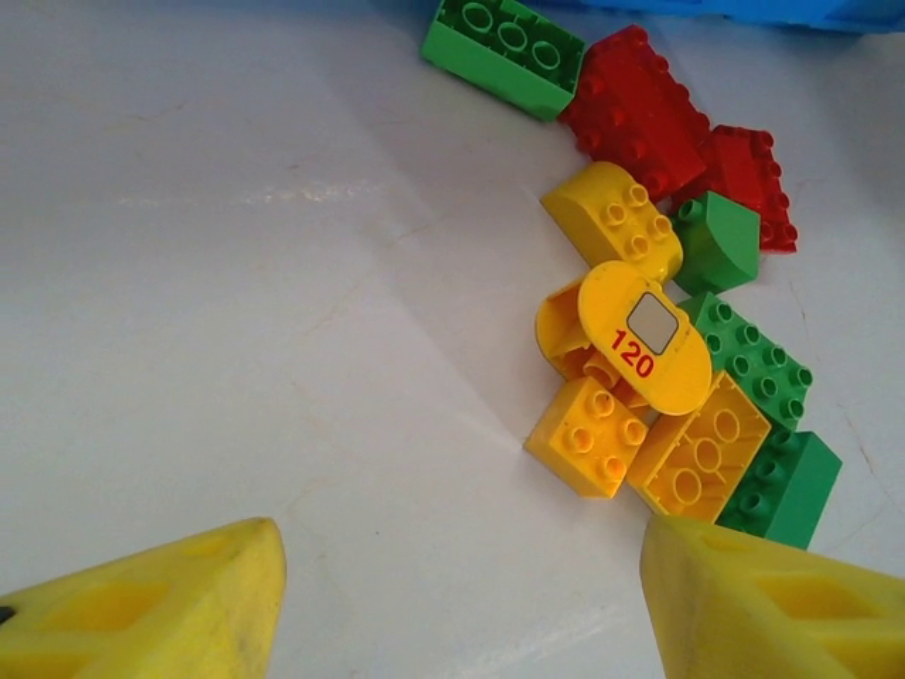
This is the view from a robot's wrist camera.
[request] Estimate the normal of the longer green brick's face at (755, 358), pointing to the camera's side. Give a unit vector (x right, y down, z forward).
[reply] x=0.32, y=-0.23, z=-0.92
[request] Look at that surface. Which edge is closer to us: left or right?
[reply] the left edge
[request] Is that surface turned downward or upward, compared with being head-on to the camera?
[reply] upward
